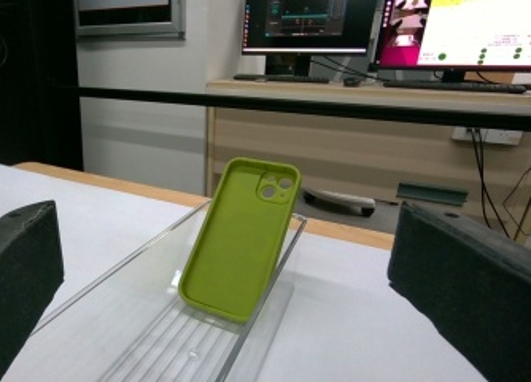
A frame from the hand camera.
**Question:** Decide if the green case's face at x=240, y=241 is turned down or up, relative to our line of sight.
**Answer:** Up

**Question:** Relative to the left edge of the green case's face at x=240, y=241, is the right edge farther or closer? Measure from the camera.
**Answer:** Closer

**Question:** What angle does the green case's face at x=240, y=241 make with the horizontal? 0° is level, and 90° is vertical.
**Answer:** 41 degrees

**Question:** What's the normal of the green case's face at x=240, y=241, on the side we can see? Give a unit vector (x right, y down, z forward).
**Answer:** x=-0.09, y=-0.51, z=-0.86

